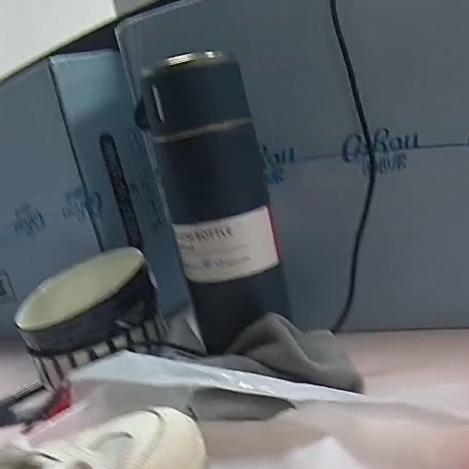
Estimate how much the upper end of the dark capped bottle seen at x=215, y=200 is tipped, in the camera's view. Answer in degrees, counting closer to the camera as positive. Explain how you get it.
Ends: upper x=182, y=54; lower x=248, y=349
Axis, lower to upper (right, down, forward): [-0.20, -0.96, -0.19]
Result: 8

